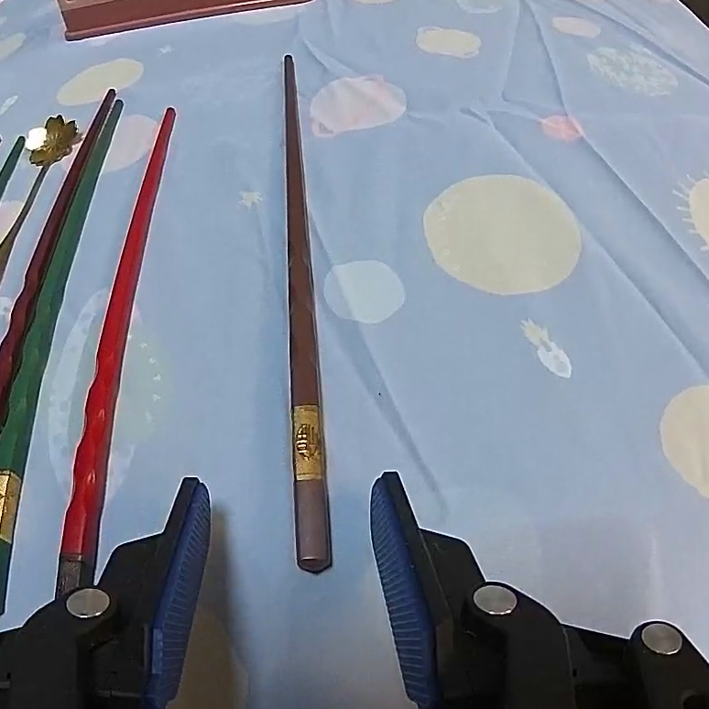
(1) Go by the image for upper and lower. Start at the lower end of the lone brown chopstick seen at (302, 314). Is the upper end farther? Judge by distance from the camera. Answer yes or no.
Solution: yes
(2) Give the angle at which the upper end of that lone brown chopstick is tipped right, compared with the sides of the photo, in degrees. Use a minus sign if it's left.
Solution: -3
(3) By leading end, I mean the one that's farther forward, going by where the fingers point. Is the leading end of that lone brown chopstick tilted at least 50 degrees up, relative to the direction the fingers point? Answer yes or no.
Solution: no
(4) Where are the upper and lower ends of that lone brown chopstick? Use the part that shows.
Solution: (289, 56) and (314, 574)
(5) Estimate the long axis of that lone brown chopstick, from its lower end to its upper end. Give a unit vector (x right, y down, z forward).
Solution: x=-0.09, y=-0.81, z=0.58
